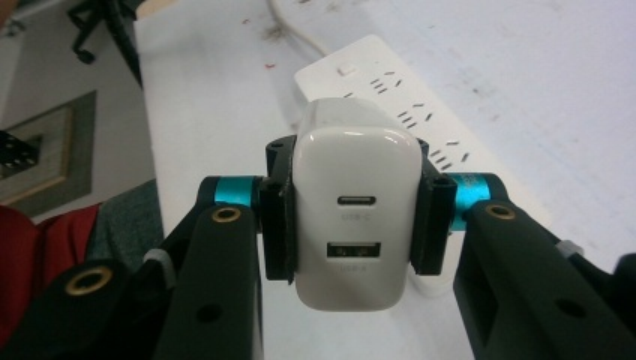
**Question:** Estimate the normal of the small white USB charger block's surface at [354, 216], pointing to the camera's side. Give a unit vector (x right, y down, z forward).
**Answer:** (-0.02, 0.31, -0.95)

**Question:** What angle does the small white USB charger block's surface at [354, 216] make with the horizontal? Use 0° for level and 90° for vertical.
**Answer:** 47 degrees

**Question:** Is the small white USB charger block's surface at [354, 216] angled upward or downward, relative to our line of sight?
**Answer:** downward

